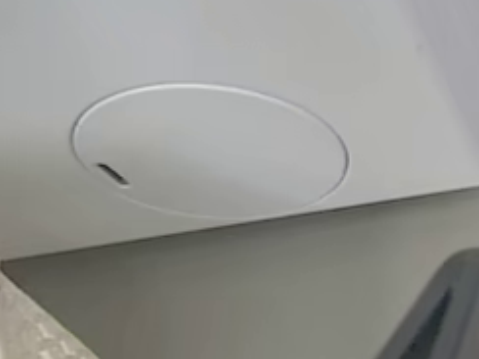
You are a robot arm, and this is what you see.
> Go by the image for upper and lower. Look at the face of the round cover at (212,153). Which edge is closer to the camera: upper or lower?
Upper.
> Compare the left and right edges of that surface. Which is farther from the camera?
Left.
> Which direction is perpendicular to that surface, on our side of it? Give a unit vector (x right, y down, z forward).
(-0.08, 0.87, -0.49)
